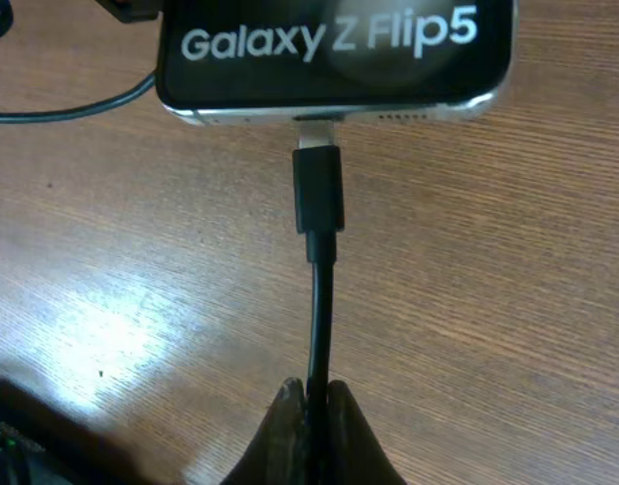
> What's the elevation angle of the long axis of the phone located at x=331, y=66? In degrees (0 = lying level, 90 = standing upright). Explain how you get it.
Ends: right x=512, y=65; left x=154, y=69
Axis, left to right (right, down, forward): (0.95, 0.10, -0.30)
Up: (-0.41, -0.11, -0.91)
Result: 8 degrees.
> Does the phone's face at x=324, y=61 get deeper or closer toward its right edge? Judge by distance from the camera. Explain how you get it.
Normal (right, down, forward): (-0.29, -0.10, -0.95)
Result: Closer.
